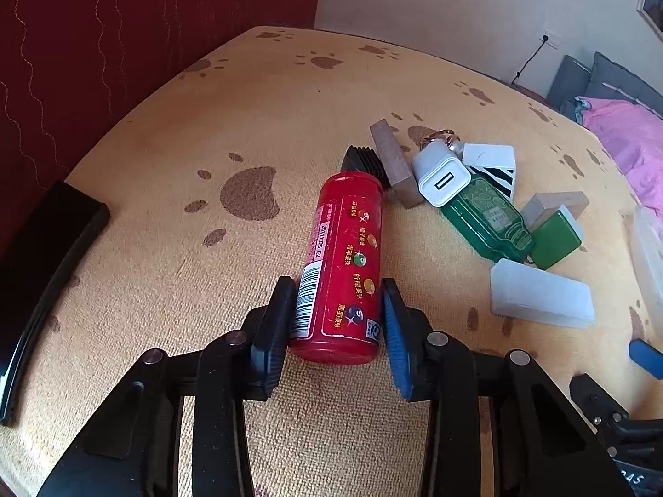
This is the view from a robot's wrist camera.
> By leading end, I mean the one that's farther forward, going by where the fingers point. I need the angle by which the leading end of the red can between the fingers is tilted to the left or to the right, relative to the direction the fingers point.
6 degrees to the right
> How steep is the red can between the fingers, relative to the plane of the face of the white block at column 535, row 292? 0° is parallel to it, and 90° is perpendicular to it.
5 degrees
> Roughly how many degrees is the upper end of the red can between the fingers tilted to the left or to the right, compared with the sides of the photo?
5 degrees to the right
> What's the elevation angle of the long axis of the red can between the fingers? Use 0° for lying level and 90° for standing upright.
0 degrees
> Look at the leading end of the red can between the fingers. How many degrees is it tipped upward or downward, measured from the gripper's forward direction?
34 degrees upward
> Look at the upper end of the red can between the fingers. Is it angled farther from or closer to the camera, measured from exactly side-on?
Farther from the camera
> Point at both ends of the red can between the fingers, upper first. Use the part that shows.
column 352, row 171 and column 336, row 364
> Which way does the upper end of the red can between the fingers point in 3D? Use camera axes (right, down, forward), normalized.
(0.10, -0.83, 0.55)
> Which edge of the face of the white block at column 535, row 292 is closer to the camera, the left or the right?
The left edge
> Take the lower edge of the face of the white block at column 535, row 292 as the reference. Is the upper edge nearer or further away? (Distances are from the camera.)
Further away
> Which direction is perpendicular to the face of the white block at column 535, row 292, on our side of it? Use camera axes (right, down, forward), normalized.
(0.12, -0.46, -0.88)
